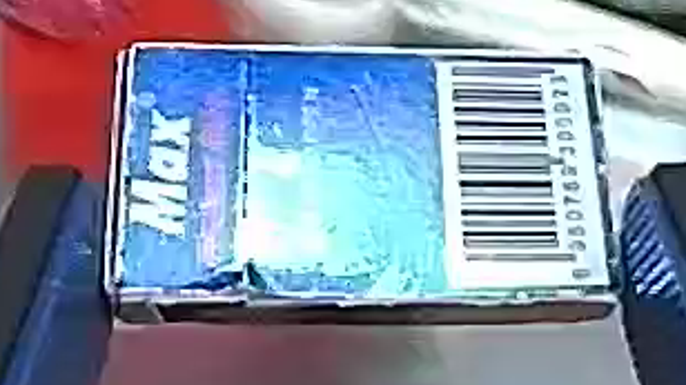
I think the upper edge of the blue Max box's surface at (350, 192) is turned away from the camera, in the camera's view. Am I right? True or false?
True

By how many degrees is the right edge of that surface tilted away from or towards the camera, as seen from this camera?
7° away

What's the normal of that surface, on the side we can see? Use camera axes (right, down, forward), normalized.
x=0.11, y=-0.46, z=-0.88

